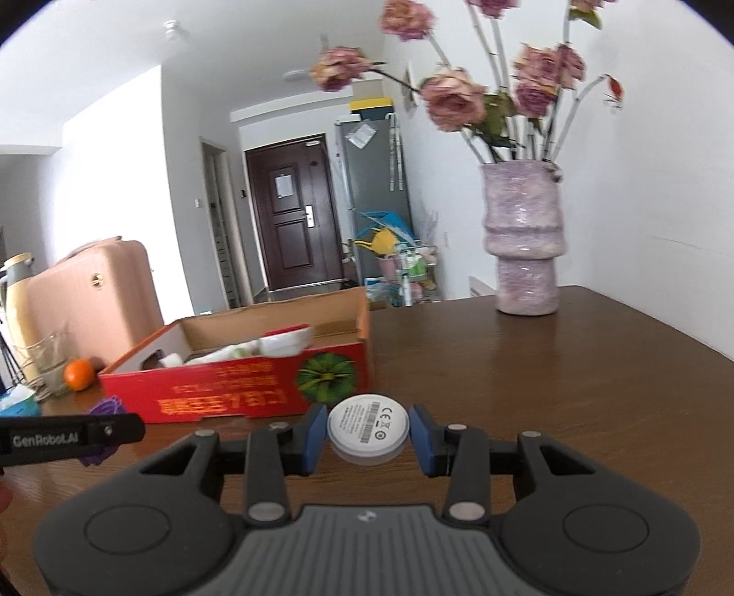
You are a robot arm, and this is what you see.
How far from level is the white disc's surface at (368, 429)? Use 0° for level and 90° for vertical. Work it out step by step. Normal (right, down, forward): (-0.07, -0.90, -0.43)
Up: (-0.14, -0.96, -0.25)
Result: 12°
